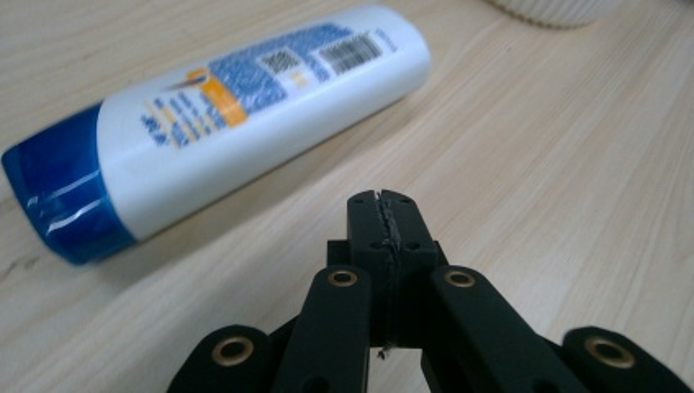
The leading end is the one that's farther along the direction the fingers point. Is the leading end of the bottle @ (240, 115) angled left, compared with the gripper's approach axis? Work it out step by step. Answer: Ends: right (421, 32); left (24, 217)
Axis, left to right (right, down, forward): (0.77, -0.50, 0.40)
Fingers: (0.00, -0.30, 0.95)
Result: Nope.
